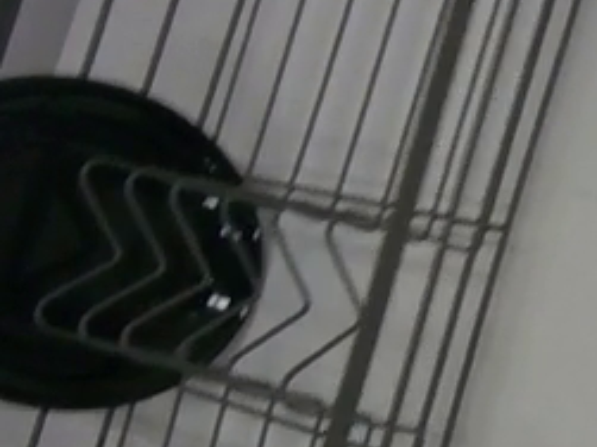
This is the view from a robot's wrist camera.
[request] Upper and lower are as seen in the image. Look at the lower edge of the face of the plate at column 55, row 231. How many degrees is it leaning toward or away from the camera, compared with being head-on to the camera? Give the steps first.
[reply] Normal (right, down, forward): x=0.23, y=0.06, z=-0.97
Result: Away from the camera by 4 deg
